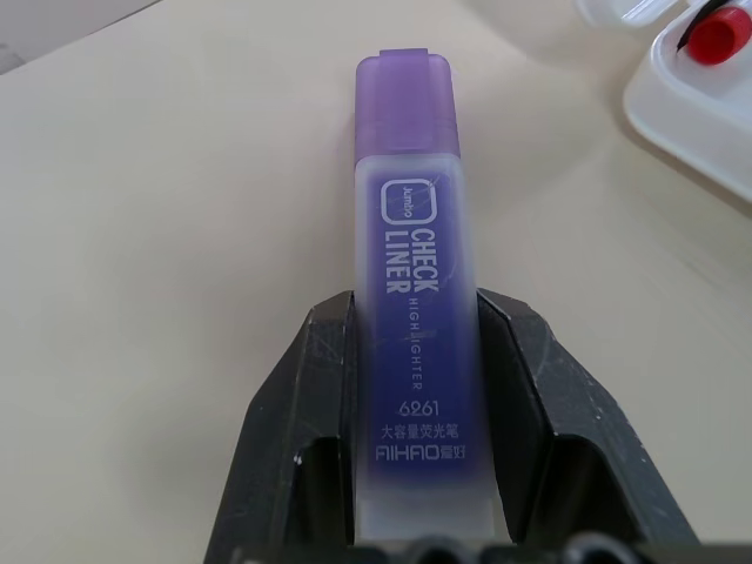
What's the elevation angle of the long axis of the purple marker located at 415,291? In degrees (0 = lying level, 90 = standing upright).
1°.
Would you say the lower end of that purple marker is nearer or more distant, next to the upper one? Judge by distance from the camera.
Nearer.
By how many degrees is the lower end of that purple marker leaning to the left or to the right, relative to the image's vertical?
2° right.
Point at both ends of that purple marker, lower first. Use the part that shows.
422,538 and 406,48
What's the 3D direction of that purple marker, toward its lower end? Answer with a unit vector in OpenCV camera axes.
(0.00, 0.91, -0.41)
